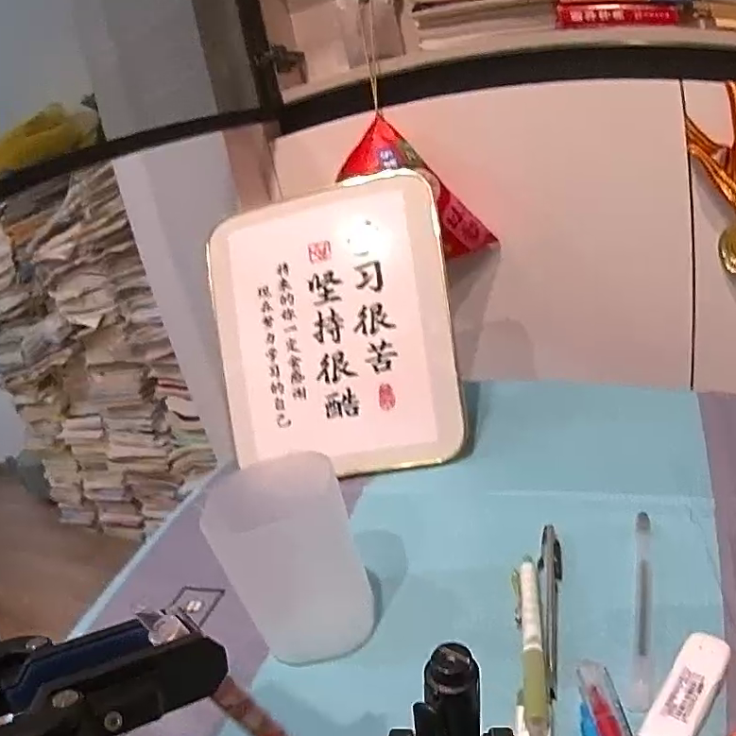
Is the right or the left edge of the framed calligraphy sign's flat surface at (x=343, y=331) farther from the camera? Left.
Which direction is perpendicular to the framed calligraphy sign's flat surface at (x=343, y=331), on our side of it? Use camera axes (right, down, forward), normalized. x=-0.23, y=-0.05, z=-0.97
